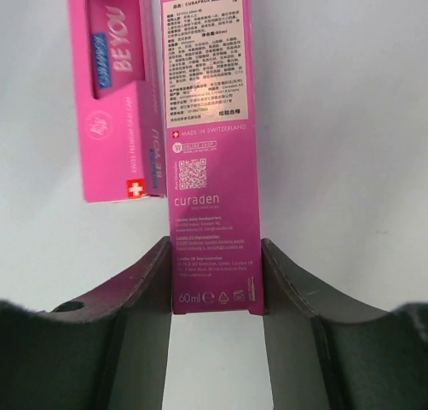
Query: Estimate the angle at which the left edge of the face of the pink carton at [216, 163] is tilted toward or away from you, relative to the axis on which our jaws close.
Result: 11° away
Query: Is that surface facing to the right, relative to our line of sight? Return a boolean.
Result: false
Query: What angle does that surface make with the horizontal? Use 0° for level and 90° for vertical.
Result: 4°
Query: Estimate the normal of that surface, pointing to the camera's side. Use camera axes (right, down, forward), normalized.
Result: [-0.21, -0.07, -0.98]
